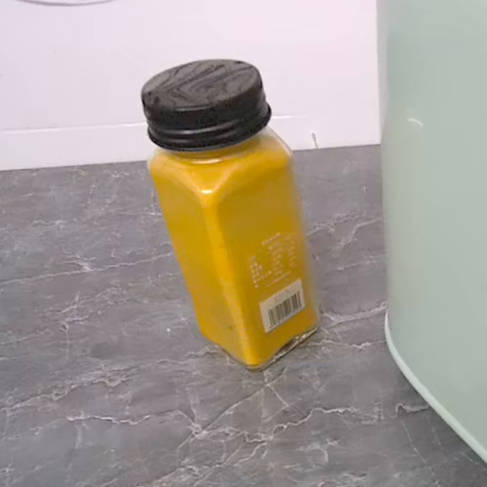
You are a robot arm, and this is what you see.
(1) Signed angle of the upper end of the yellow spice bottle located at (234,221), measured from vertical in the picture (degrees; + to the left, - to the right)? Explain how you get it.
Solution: Ends: upper (189,63); lower (274,362)
Result: 16
